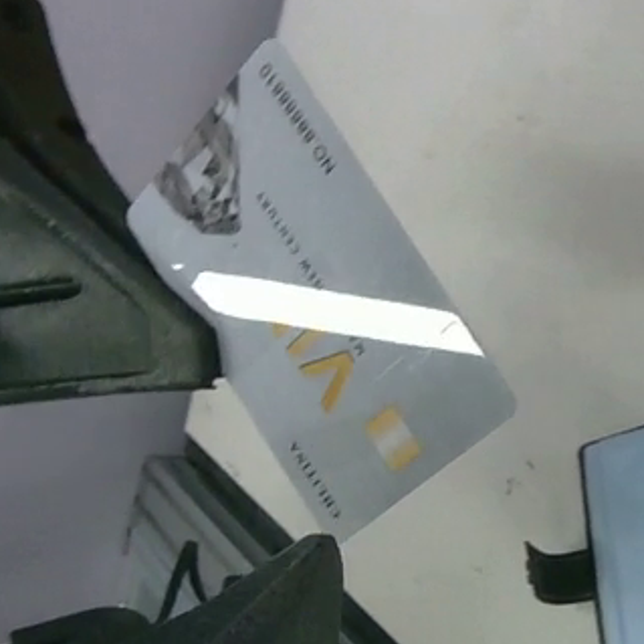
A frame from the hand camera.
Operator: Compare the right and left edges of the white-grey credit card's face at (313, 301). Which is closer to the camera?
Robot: The right edge.
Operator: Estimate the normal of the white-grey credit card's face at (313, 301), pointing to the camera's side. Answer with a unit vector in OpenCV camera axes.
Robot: x=-0.60, y=0.10, z=-0.79
